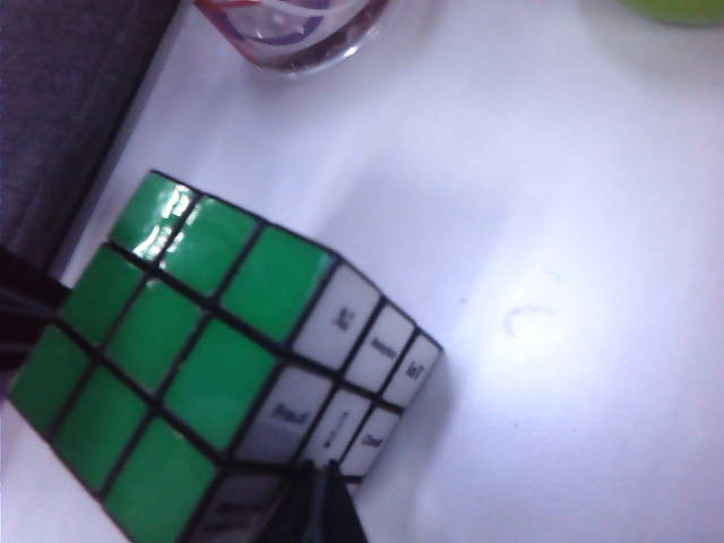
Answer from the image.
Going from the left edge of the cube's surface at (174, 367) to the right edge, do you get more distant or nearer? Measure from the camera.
Nearer

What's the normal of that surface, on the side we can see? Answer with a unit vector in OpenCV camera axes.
x=-0.39, y=-0.30, z=-0.87

